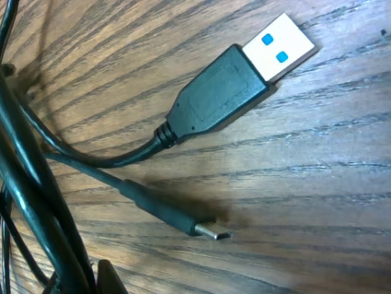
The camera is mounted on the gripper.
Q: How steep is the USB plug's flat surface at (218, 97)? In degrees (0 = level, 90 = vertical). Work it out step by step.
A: Normal (right, down, forward): [-0.41, 0.11, -0.91]
Up: [-0.46, 0.10, -0.88]
Result: 3°.
